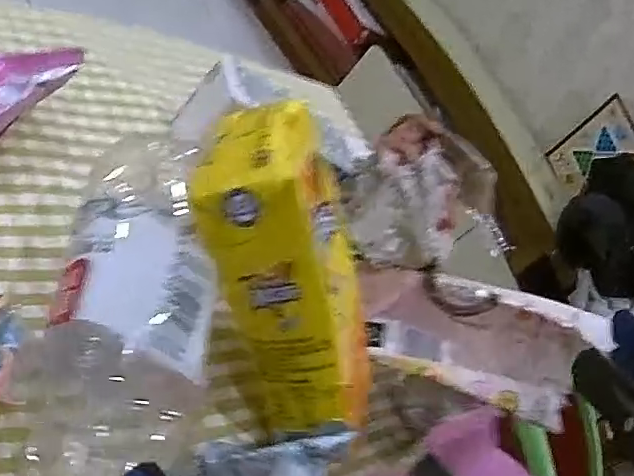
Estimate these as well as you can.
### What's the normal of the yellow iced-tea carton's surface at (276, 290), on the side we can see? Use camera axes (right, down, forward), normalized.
x=0.00, y=0.55, z=-0.84

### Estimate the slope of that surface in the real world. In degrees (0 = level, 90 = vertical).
84 degrees

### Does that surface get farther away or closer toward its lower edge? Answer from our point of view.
Farther away

